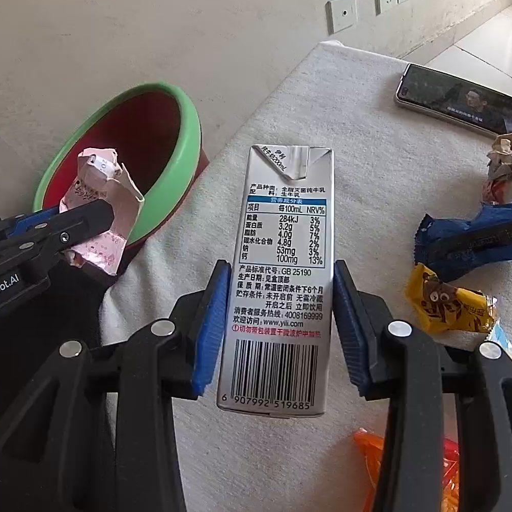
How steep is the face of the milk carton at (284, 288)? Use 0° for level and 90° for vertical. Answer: 10°
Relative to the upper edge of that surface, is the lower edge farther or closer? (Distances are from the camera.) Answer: closer
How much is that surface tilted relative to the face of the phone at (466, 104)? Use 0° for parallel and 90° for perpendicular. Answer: 9°
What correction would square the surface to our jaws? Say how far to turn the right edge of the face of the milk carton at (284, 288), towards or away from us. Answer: turn it away from us by 4°
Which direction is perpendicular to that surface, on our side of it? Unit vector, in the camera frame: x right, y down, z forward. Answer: [-0.12, -0.28, -0.95]
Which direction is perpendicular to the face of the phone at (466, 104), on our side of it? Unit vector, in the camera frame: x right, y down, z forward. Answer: [-0.27, -0.33, -0.91]
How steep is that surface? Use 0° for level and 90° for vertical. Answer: 2°
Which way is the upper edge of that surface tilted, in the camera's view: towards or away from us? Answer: away
